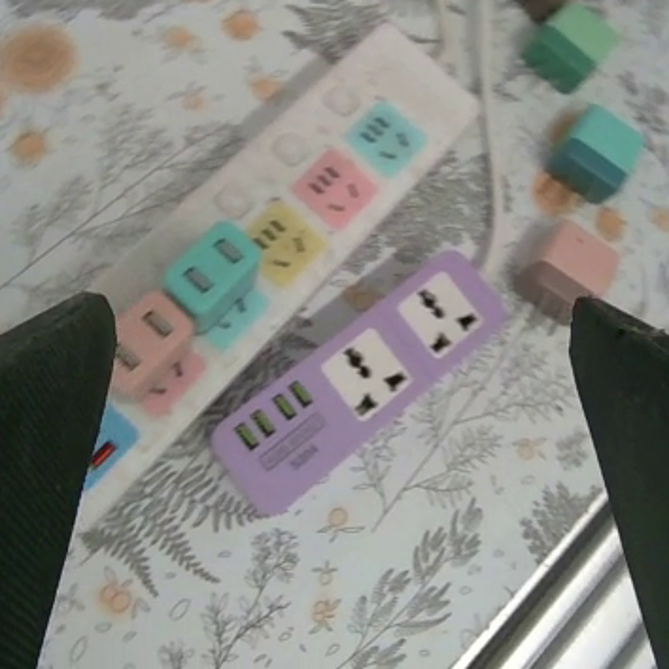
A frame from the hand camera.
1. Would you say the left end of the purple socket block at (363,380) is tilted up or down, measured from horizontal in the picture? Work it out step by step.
Ends: left (234,482); right (486,281)
Result: Down.
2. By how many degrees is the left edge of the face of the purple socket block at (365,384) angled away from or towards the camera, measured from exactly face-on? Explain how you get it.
Normal (right, down, forward): [0.21, -0.17, -0.96]
Result: 15 degrees towards.
